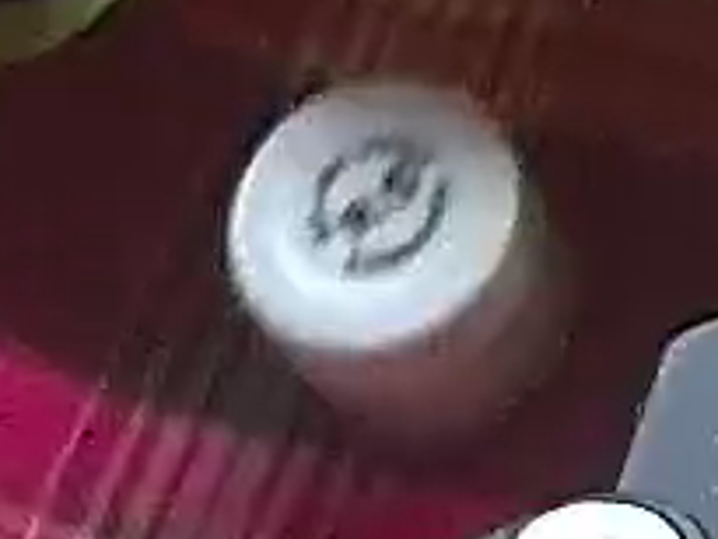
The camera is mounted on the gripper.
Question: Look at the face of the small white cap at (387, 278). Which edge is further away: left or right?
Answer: Left

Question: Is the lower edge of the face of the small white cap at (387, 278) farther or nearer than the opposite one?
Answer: Nearer

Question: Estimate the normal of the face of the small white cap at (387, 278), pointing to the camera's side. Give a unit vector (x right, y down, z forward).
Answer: [-0.36, -0.44, -0.82]

